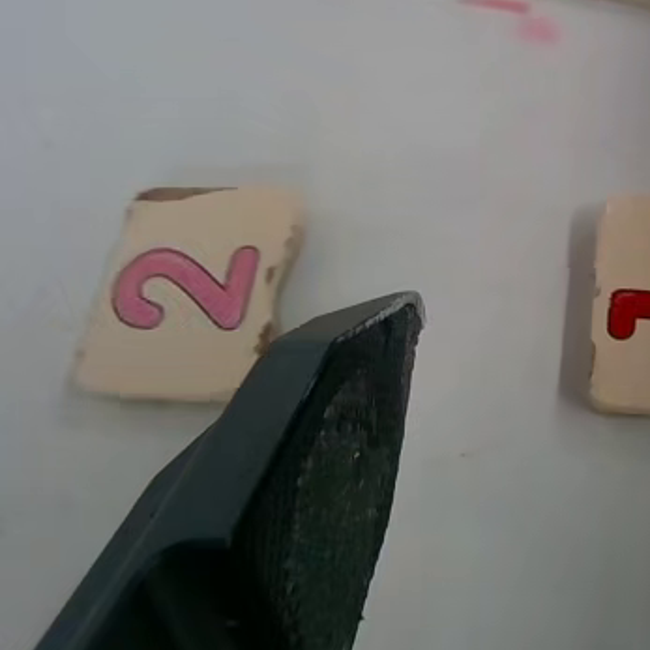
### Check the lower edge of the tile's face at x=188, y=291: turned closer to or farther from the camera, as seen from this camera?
Closer.

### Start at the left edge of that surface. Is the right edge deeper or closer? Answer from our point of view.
Closer.

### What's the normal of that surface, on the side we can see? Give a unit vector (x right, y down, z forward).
[-0.24, -0.37, -0.90]

